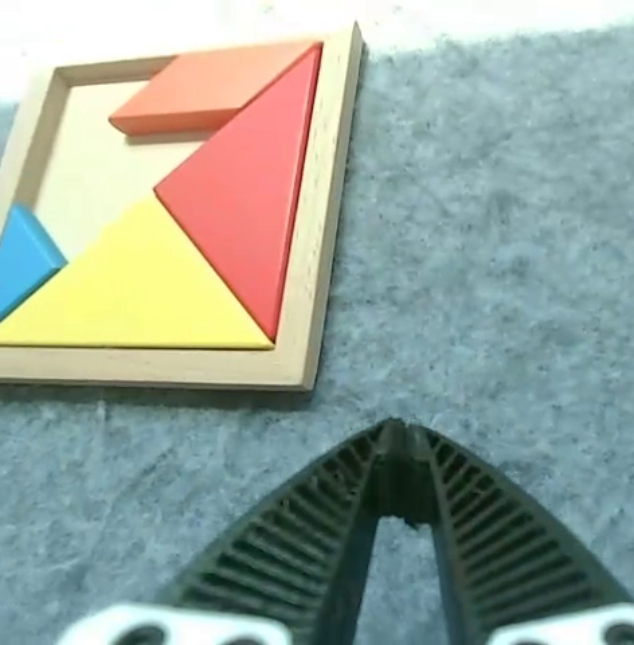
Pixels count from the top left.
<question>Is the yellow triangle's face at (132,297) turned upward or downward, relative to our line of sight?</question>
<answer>up</answer>
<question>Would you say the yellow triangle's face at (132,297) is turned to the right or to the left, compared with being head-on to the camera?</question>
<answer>left</answer>
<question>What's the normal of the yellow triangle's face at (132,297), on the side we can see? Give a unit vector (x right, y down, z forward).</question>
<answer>x=-0.39, y=-0.30, z=-0.87</answer>
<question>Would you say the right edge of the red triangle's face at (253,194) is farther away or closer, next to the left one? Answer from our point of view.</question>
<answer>closer</answer>
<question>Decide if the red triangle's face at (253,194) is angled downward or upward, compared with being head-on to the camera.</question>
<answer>up</answer>
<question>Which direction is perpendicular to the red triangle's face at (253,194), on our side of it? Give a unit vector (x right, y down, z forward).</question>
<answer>x=-0.38, y=-0.30, z=-0.87</answer>
